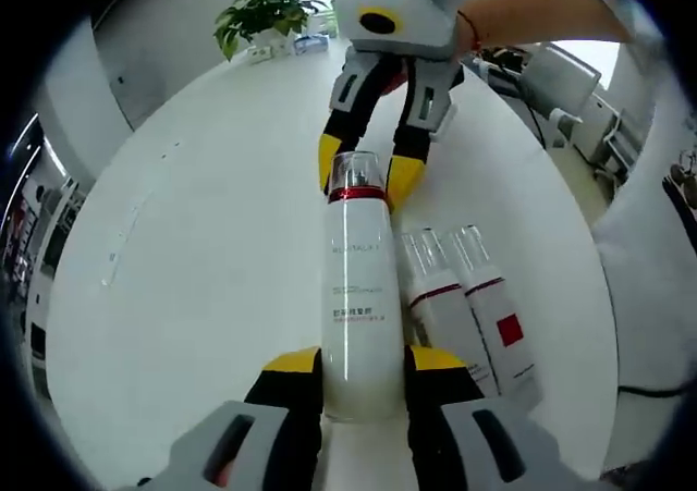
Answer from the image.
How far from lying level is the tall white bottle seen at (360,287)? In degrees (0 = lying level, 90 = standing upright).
2 degrees

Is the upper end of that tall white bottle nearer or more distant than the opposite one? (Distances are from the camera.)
more distant

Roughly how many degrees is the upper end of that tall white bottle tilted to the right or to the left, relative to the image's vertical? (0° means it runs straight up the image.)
3 degrees to the left

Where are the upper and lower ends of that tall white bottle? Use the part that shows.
(353,152) and (367,421)

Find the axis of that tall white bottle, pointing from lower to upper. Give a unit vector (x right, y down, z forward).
(-0.03, -0.88, 0.48)

